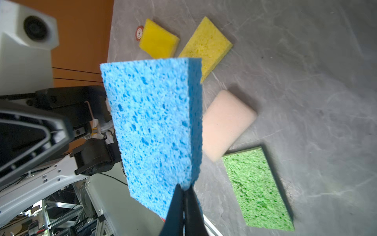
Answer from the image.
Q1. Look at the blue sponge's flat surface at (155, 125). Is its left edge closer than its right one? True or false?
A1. false

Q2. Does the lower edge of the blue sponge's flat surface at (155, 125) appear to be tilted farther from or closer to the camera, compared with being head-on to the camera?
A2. farther

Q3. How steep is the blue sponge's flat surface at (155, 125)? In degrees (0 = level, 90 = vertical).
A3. 14 degrees

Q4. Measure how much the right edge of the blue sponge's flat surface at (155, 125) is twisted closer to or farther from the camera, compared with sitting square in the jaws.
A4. closer by 30 degrees

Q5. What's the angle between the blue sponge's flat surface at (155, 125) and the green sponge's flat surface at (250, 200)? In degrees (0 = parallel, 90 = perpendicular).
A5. 15 degrees

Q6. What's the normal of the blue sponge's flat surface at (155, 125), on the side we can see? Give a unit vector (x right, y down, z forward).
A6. (-0.46, 0.33, -0.83)

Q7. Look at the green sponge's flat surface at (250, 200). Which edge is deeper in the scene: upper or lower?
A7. lower

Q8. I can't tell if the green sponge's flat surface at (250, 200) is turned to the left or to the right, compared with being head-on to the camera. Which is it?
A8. left

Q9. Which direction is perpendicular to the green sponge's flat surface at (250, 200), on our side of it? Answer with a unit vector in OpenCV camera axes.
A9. (-0.60, 0.11, -0.79)

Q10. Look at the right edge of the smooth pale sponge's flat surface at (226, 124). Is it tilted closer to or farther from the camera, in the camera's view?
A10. closer

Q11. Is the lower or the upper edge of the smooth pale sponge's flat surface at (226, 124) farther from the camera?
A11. lower

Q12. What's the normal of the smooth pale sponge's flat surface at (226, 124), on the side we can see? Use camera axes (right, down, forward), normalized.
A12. (-0.59, 0.10, -0.80)

